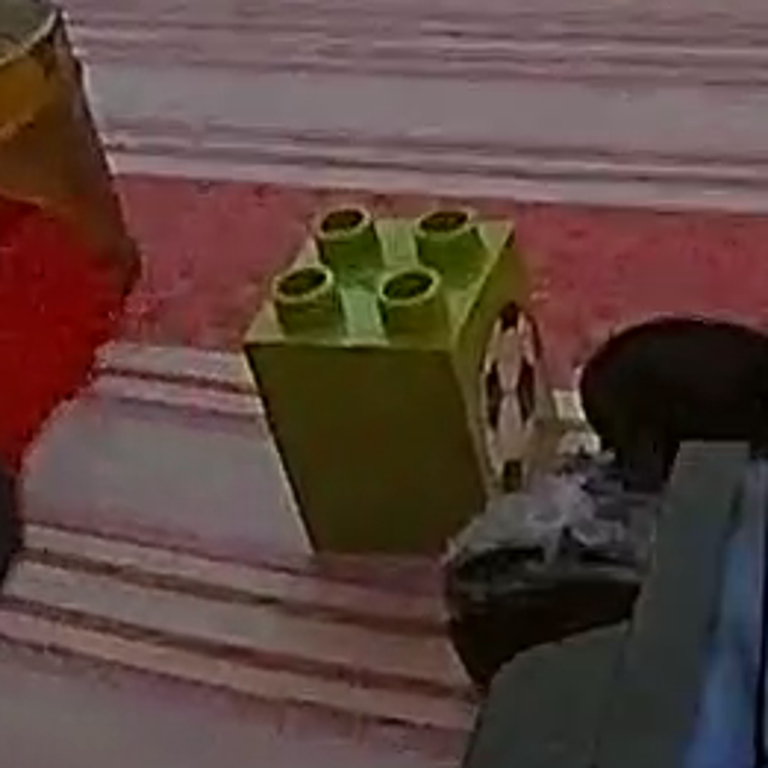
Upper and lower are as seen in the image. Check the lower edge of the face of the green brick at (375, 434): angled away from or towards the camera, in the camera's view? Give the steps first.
Normal (right, down, forward): [-0.34, 0.58, -0.74]
Result: away from the camera
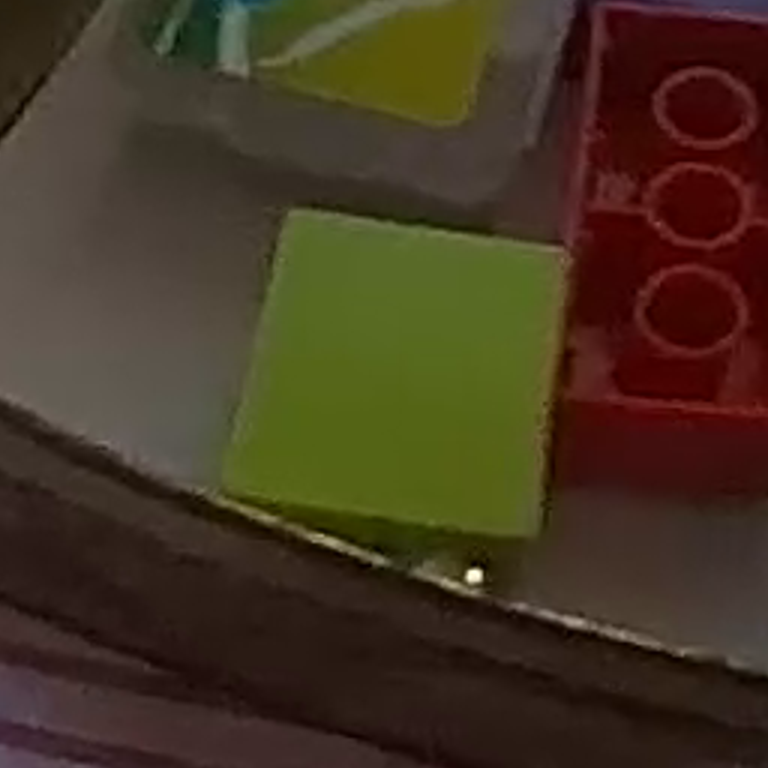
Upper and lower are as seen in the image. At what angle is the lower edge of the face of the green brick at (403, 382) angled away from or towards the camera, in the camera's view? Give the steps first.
Normal (right, down, forward): [0.07, -0.50, -0.86]
Result: towards the camera by 30 degrees
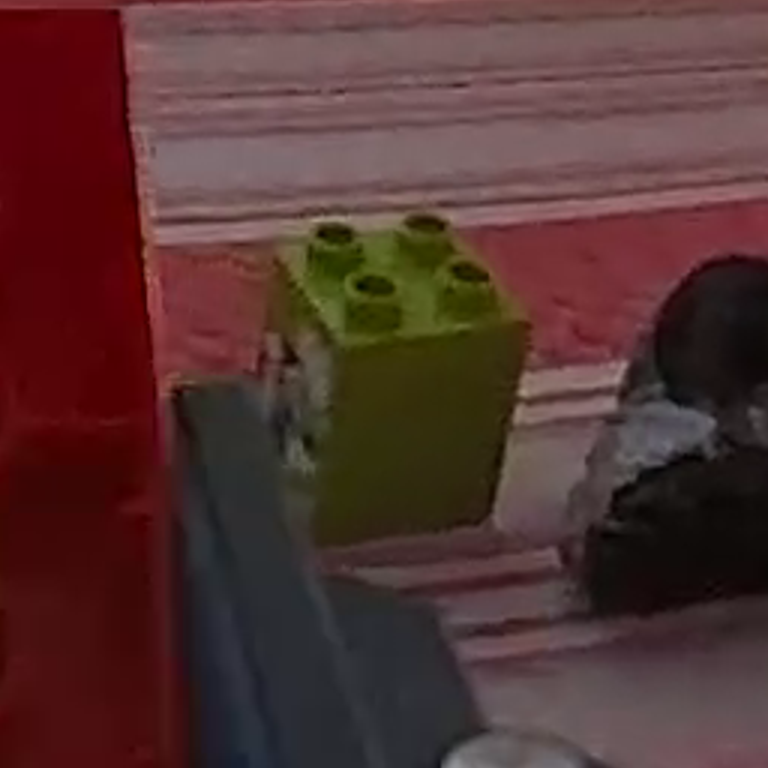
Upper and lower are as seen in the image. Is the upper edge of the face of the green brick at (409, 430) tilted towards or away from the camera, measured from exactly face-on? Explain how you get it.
Normal (right, down, forward): [0.35, 0.52, -0.78]
Result: towards the camera
